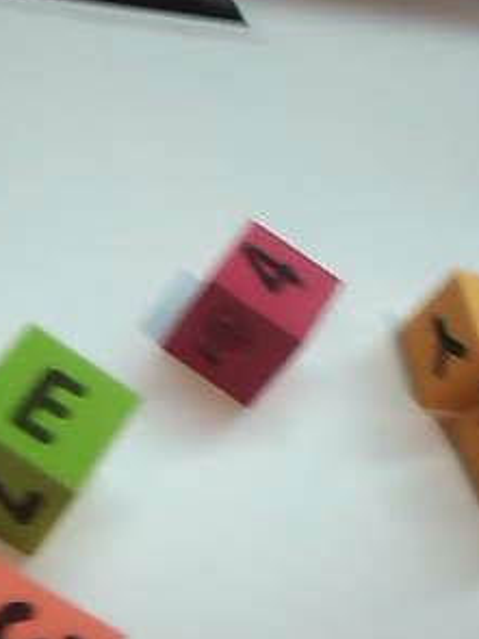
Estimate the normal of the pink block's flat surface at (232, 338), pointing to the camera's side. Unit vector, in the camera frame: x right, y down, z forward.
x=-0.35, y=0.56, z=-0.75
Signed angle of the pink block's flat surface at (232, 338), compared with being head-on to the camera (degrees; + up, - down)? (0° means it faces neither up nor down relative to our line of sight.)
-38
